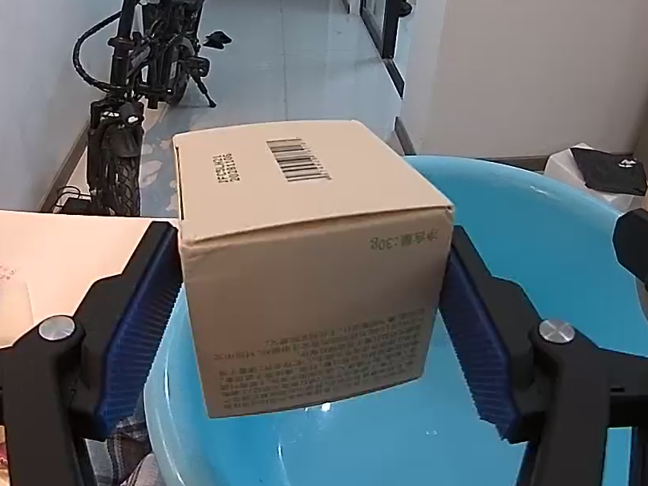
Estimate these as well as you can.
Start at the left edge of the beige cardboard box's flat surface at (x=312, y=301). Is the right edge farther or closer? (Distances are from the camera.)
Farther

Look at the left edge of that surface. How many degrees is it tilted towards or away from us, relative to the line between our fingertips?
13° towards

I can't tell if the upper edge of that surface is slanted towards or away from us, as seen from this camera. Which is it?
Towards

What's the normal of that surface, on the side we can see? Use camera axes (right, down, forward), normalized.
[0.27, 0.50, -0.82]

